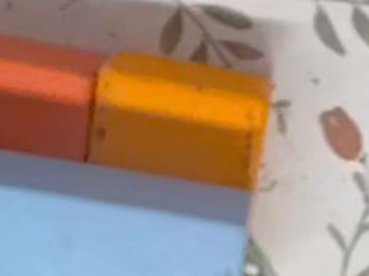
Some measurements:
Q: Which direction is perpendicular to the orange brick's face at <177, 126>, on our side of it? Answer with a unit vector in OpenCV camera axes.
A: x=-0.16, y=0.24, z=-0.96
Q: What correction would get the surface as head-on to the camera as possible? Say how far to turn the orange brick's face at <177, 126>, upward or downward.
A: Turn it 14 degrees upward.
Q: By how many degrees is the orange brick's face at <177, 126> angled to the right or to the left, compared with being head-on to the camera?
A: 10 degrees to the left.
